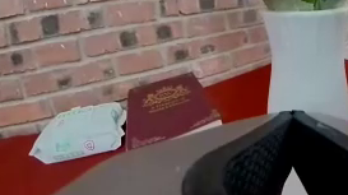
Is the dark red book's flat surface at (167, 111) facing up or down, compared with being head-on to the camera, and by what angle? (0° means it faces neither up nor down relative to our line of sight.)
up by 57 degrees

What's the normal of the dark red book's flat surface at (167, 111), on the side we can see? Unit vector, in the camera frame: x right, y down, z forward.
x=-0.27, y=-0.84, z=-0.47

